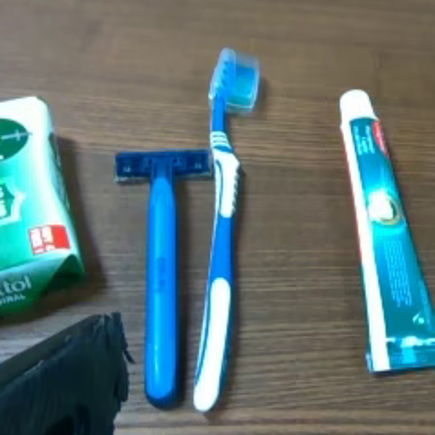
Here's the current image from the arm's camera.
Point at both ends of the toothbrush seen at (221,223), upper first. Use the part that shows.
(230,50) and (213,411)
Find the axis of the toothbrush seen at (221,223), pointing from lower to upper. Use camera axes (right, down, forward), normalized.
[0.03, -0.81, 0.58]
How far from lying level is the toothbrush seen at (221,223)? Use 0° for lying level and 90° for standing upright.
0°
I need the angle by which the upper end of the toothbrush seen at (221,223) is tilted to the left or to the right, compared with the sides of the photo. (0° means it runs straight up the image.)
right by 3°
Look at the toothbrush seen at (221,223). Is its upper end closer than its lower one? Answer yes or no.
no
